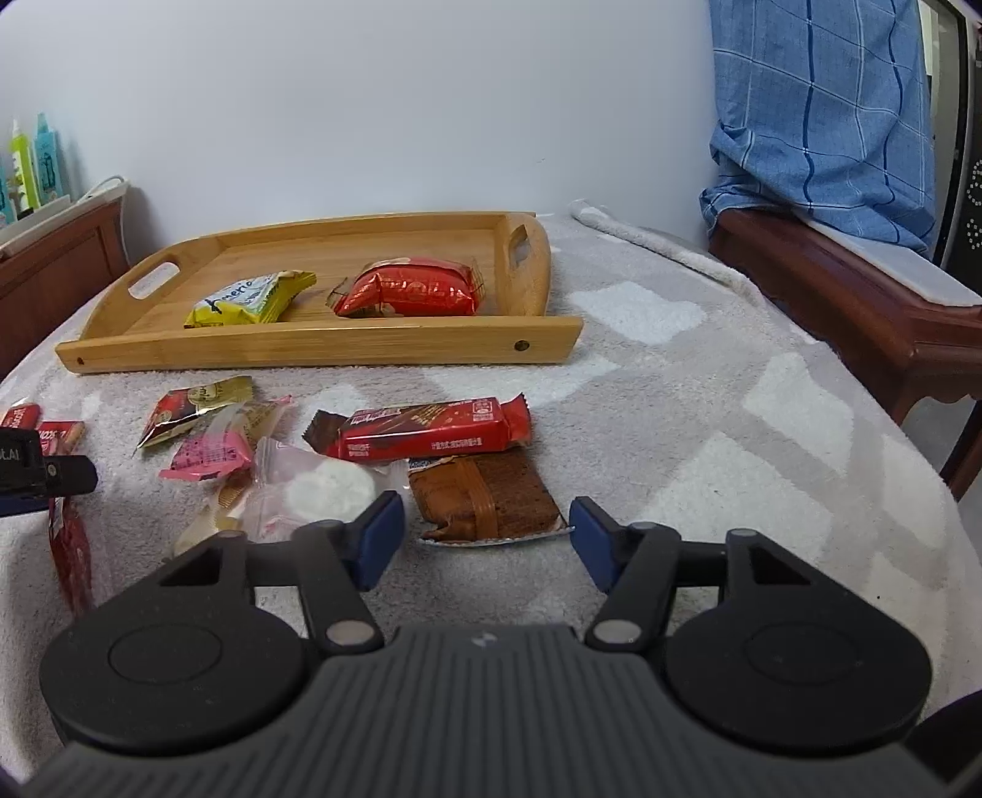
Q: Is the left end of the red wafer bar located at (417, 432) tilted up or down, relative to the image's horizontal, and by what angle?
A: down by 6 degrees
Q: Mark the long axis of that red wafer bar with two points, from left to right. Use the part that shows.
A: (303, 442) and (530, 420)
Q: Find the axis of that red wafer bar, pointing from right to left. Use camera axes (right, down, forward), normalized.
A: (-0.99, 0.11, -0.02)
